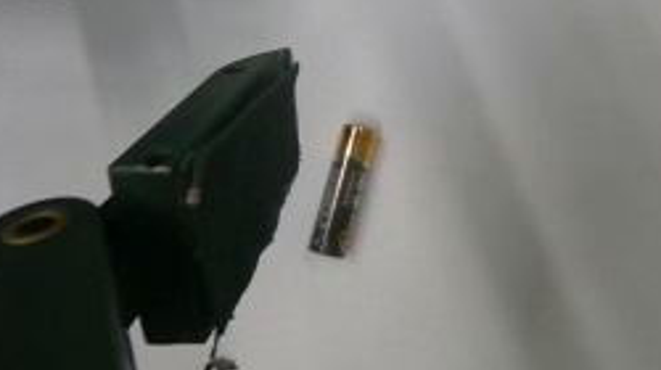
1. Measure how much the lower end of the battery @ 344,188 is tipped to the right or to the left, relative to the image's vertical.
left by 15°
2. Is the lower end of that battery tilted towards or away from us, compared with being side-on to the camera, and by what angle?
towards by 3°
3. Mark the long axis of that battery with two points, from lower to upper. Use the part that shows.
326,255 and 362,125
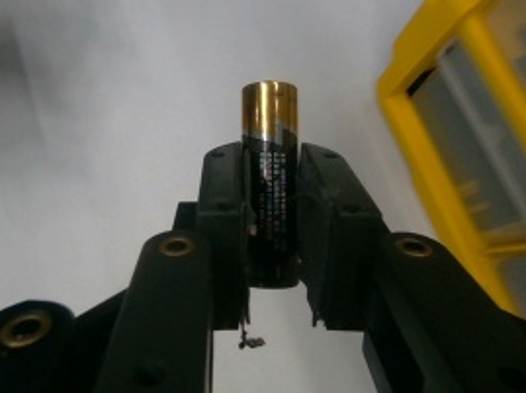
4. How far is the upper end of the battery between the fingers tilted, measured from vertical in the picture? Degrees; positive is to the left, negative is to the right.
0
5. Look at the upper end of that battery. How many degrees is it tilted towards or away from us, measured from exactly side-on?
towards by 3°
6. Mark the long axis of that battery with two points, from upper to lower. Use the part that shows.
271,81 and 271,286
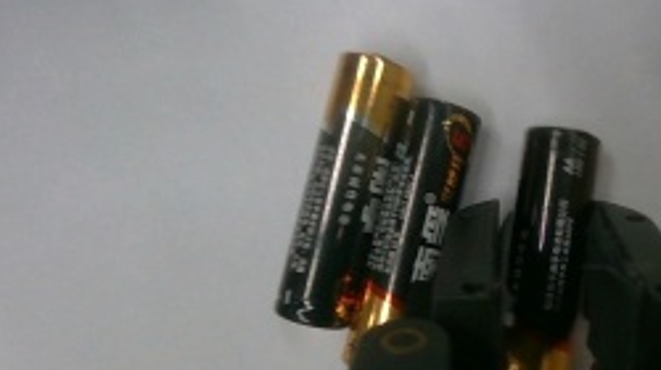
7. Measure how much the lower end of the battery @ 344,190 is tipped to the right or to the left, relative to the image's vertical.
left by 16°
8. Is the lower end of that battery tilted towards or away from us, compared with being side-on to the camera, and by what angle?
towards by 2°
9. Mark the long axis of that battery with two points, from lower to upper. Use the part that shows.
306,324 and 382,56
